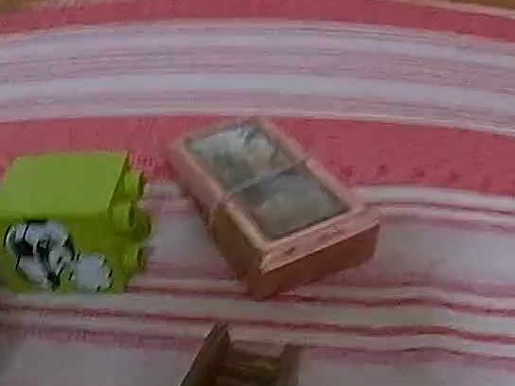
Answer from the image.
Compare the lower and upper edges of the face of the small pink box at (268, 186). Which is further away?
the upper edge
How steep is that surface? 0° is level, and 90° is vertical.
2°
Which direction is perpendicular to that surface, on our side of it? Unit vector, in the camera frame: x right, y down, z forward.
(-0.03, -0.78, -0.63)
